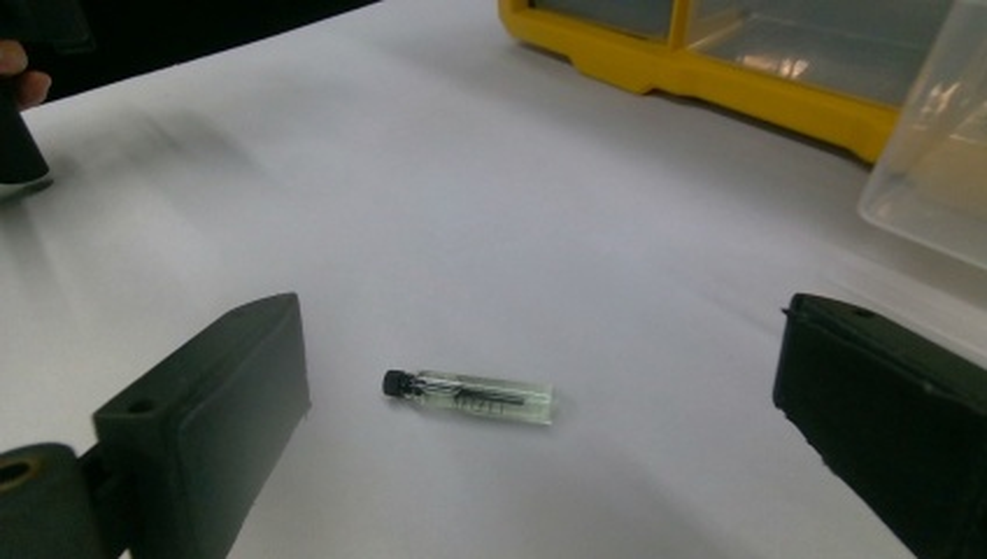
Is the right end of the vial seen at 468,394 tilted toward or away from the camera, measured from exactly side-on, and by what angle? toward the camera by 17 degrees
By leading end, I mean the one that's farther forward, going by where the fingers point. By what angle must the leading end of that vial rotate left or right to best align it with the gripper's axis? turn it right by 74 degrees
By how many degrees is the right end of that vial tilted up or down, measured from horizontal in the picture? down by 8 degrees
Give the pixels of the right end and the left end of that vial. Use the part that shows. 553,407 and 383,381
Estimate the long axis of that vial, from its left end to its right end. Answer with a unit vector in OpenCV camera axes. x=0.96, y=0.08, z=-0.26
